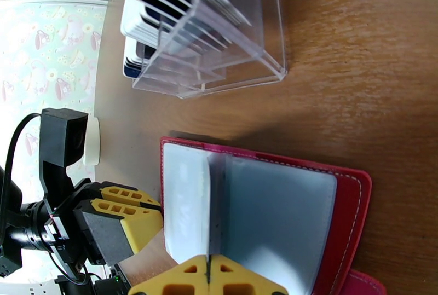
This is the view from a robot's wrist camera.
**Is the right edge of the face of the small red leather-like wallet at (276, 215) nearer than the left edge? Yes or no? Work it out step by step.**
Normal (right, down, forward): (-0.73, 0.03, -0.68)
Result: yes

